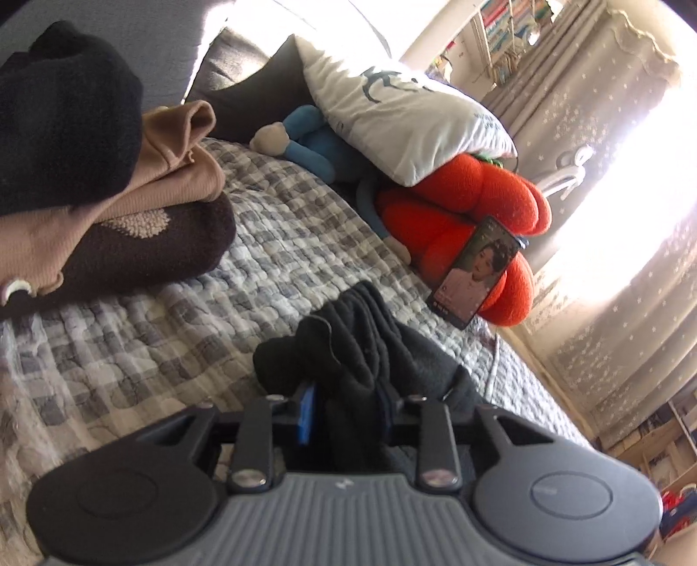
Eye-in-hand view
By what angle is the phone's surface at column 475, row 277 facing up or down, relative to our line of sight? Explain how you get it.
Normal (right, down, forward): [0.03, 0.14, -0.99]
Result: 8 degrees down
